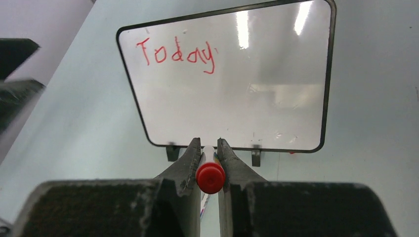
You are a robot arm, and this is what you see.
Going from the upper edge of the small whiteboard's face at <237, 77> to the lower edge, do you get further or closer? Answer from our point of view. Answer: further
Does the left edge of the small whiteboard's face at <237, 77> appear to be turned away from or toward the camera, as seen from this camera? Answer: away
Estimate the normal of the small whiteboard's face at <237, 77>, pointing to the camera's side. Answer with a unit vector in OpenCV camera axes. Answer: x=-0.29, y=0.45, z=-0.85
